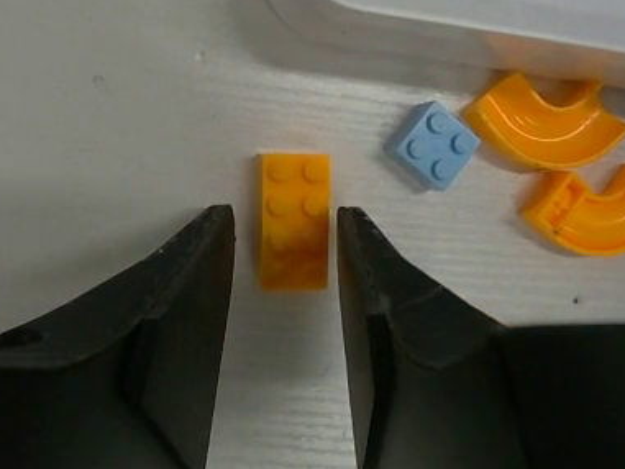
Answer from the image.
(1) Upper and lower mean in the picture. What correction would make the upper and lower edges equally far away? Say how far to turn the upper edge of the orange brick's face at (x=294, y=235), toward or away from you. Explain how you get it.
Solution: Normal (right, down, forward): [0.16, 0.13, -0.98]
Result: Turn it 7° away from me
